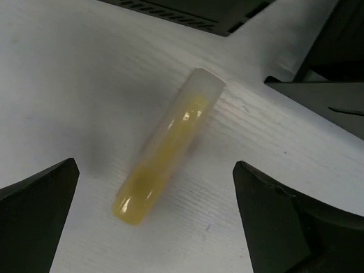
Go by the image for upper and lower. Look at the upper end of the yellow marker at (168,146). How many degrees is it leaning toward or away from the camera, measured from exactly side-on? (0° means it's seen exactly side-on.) toward the camera by 6 degrees
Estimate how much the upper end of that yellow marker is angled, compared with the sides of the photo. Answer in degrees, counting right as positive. 29
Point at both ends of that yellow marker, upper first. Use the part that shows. (210,72) and (125,222)
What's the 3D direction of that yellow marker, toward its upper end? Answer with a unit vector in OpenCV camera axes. x=0.49, y=-0.87, z=-0.04
